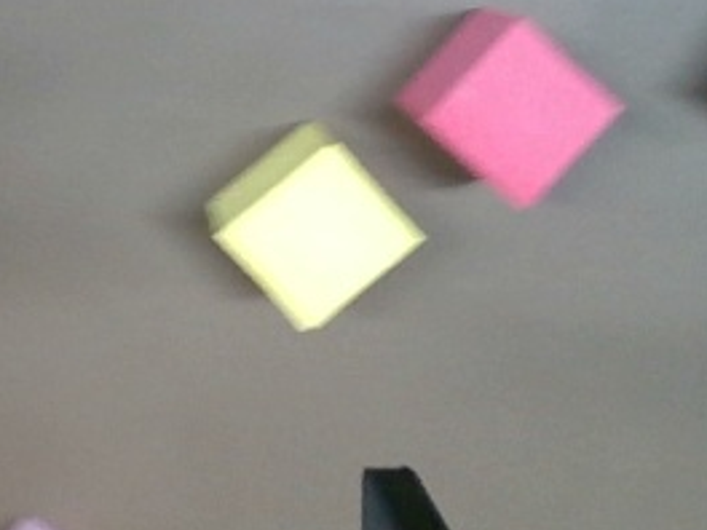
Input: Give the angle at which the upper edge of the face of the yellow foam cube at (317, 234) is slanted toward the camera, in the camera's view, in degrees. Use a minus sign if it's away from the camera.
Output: 15
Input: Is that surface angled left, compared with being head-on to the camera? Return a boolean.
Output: False
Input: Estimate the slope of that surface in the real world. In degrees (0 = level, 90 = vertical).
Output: 2 degrees
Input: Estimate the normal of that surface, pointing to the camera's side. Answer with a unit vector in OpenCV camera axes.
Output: x=0.20, y=0.27, z=-0.94
